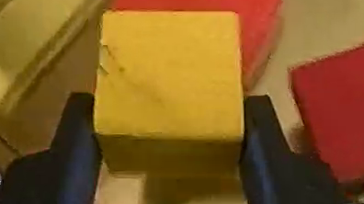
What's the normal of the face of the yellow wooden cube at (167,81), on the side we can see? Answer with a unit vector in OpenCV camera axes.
x=-0.03, y=-0.38, z=-0.93
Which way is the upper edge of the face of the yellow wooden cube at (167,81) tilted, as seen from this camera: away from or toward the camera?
Away
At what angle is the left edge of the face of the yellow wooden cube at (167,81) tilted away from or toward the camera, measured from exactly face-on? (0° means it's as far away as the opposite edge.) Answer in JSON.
{"direction": "away", "degrees": 3}
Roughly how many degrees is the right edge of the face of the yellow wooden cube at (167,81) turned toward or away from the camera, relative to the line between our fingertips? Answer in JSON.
{"direction": "toward", "degrees": 3}
